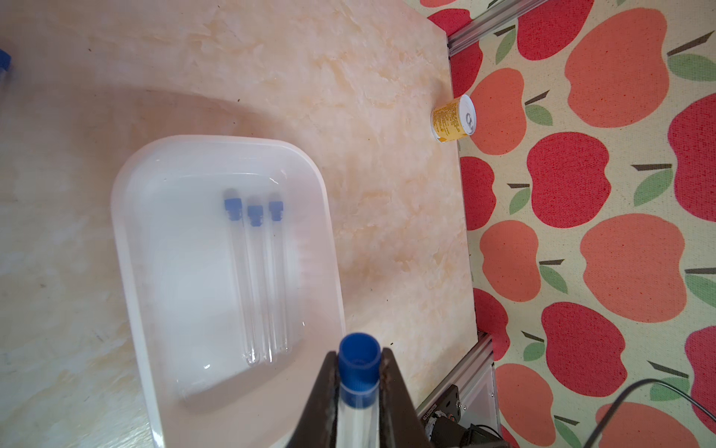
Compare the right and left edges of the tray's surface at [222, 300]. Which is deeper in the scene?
right
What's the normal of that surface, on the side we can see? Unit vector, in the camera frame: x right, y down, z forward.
x=0.66, y=-0.04, z=-0.75
